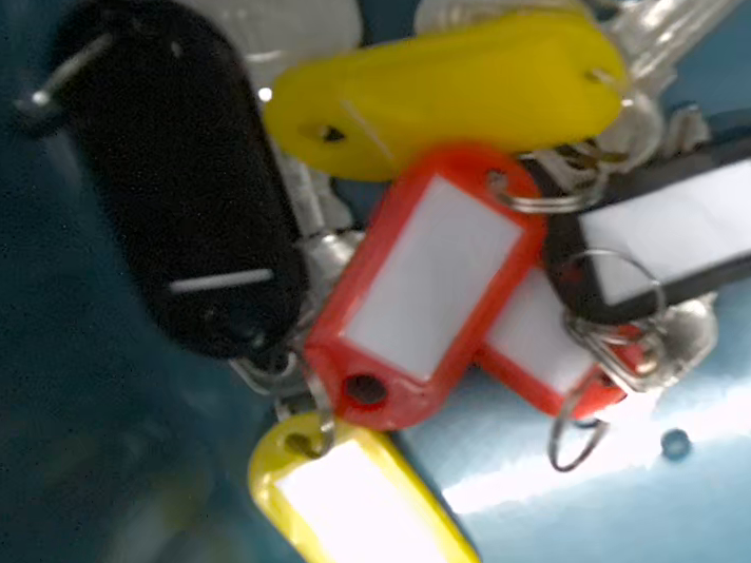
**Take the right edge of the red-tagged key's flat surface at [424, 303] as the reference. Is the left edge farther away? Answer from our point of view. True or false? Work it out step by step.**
Normal (right, down, forward): [-0.22, 0.35, -0.91]
Result: true

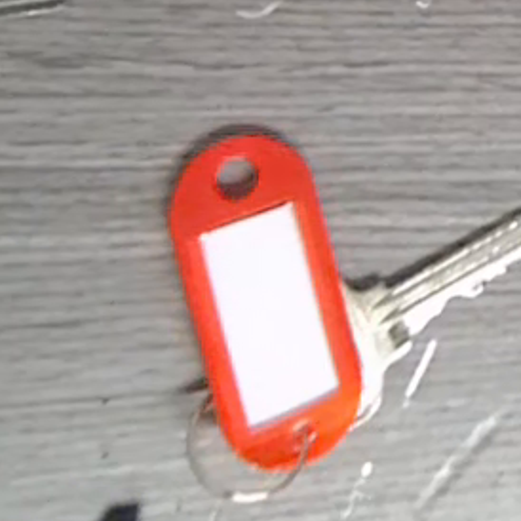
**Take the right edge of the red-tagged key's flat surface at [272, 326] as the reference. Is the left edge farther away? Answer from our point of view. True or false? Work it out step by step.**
Normal (right, down, forward): [0.16, 0.14, -0.98]
Result: false

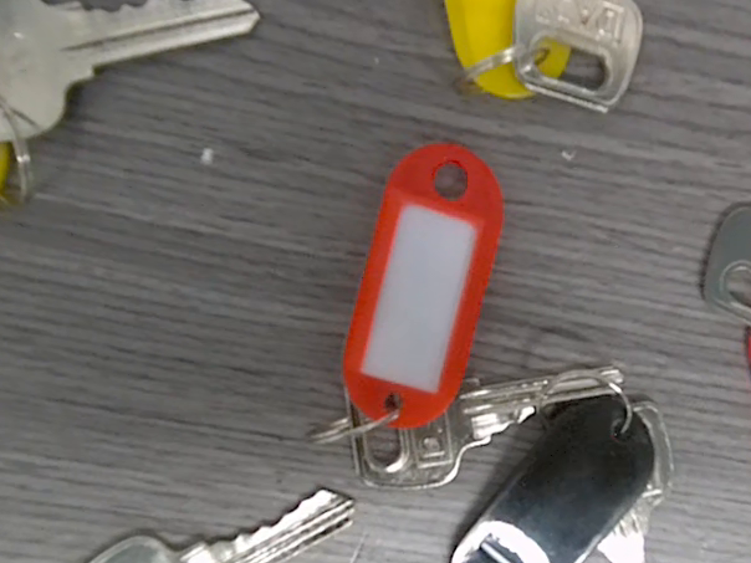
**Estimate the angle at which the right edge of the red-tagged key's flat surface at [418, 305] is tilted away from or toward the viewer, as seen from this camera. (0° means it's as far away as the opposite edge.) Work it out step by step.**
Normal (right, down, forward): [0.02, 0.00, -1.00]
Result: away from the viewer by 4°

